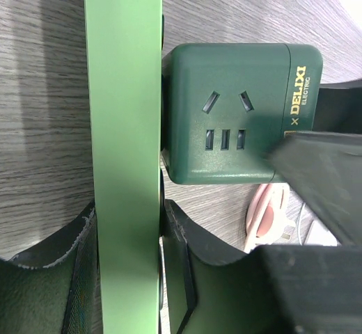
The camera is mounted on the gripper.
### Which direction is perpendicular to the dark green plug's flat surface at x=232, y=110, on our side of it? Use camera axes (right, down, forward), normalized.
x=0.09, y=0.27, z=-0.96

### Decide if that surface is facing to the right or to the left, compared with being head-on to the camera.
right

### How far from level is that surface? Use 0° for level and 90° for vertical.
45 deg

